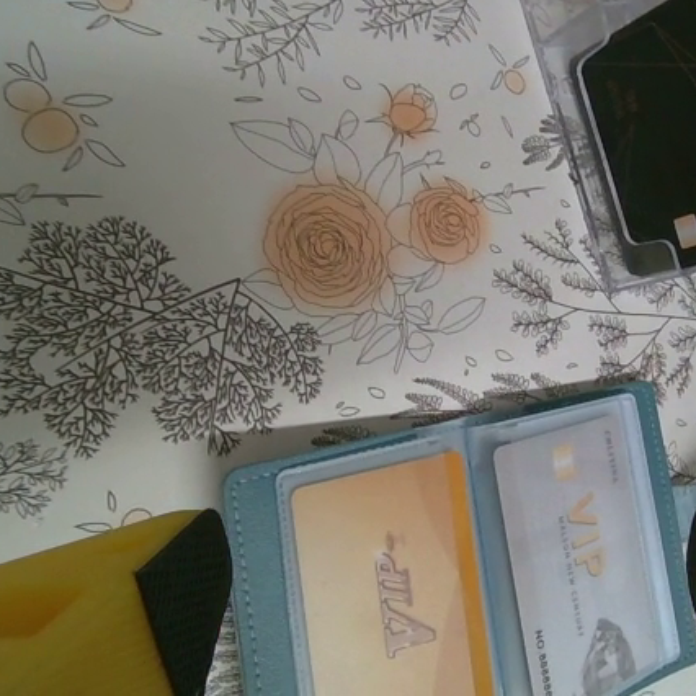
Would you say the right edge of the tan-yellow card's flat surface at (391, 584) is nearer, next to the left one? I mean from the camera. no
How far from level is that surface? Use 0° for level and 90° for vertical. 3°
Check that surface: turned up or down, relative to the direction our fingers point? up
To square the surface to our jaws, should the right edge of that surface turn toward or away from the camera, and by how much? turn it 32° toward the camera
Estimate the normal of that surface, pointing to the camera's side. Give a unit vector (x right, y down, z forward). [0.38, -0.07, -0.92]
